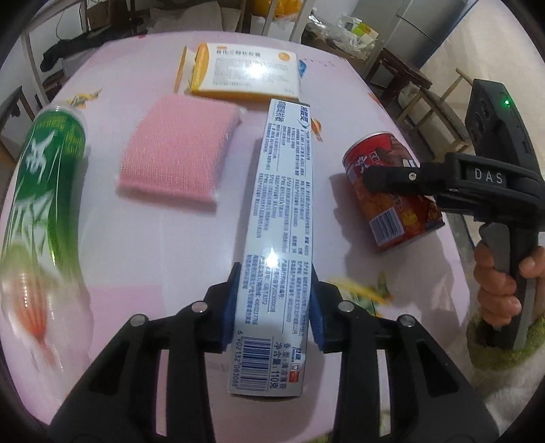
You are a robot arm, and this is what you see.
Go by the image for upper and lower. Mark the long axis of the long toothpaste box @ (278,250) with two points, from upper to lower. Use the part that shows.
(288,100) and (265,397)
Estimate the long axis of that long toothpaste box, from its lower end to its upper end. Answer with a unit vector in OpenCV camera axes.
[0.08, -0.90, 0.43]
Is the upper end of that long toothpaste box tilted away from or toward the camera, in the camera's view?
Away from the camera
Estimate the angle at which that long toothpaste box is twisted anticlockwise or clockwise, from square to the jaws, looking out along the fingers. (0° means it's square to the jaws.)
Clockwise by 6°
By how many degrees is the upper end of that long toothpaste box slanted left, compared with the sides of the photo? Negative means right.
-5
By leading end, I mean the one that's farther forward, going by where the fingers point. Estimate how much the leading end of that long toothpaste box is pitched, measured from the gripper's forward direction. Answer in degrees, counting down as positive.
-48
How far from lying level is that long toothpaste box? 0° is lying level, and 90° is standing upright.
1°
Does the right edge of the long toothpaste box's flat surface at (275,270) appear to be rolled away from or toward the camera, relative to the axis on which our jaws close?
Away from the camera
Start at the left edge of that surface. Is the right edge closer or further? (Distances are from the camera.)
Further
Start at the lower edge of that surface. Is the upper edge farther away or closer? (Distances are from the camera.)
Farther away
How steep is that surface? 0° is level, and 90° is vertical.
5°
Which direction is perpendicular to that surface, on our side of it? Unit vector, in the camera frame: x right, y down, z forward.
[0.15, -0.42, -0.90]
